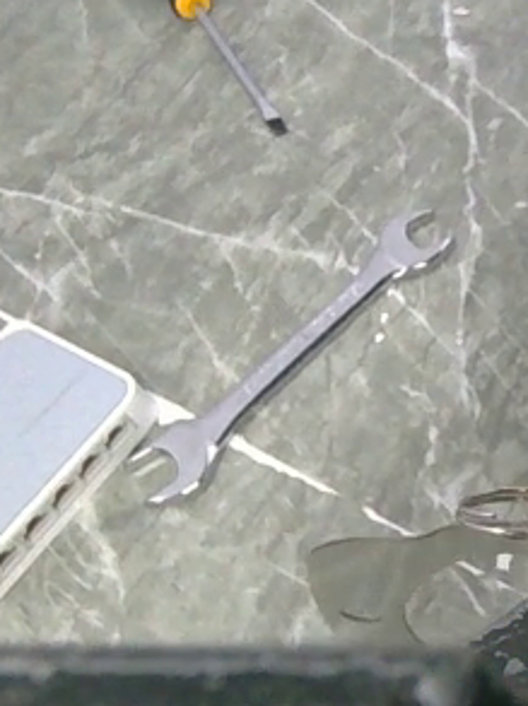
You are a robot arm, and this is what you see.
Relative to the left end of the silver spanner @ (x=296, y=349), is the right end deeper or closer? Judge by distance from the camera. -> deeper
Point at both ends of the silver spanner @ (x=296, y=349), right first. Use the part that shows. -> (x=437, y=217) and (x=141, y=495)
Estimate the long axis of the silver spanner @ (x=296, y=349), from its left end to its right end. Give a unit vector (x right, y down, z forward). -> x=0.69, y=-0.70, z=0.16
